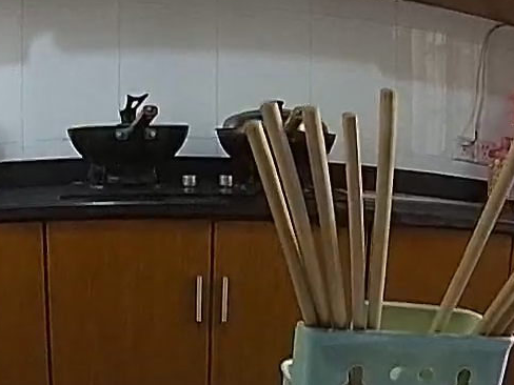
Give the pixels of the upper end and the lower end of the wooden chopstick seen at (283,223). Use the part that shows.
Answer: (251,121) and (311,326)
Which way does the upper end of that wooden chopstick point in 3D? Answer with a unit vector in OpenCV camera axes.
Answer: [-0.26, -0.85, -0.45]
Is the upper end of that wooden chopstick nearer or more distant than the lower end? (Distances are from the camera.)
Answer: nearer
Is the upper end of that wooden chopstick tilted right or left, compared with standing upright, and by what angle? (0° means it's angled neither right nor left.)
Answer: 18° left
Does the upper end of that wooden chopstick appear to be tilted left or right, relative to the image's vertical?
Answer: left
